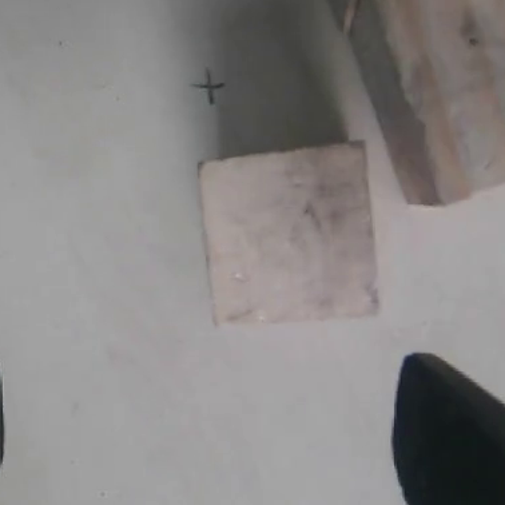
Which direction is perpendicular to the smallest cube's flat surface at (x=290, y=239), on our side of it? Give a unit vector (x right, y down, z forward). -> (-0.10, 0.08, -0.99)
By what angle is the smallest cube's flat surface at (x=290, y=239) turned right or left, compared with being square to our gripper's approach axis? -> Left by 12°
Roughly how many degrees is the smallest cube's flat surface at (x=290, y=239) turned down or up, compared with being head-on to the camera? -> Down by 4°
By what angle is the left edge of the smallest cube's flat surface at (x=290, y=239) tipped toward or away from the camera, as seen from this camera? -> Away from the camera by 2°
